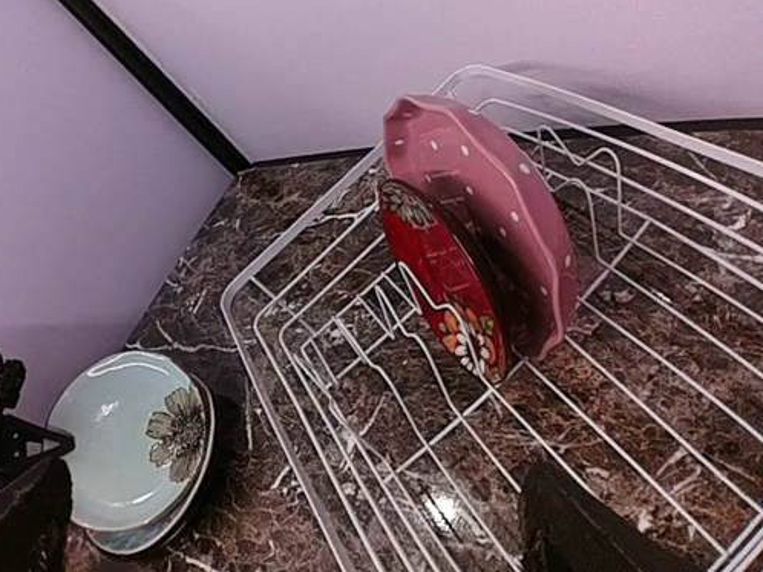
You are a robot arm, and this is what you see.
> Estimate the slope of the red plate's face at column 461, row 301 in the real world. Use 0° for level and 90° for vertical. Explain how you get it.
Normal (right, down, forward): (-0.89, 0.41, -0.20)
Up: (-0.50, -0.55, -0.67)
Result: 69°.
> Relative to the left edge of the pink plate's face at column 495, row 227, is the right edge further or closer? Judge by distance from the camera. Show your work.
Normal (right, down, forward): (-0.90, 0.37, -0.24)
Result: Closer.
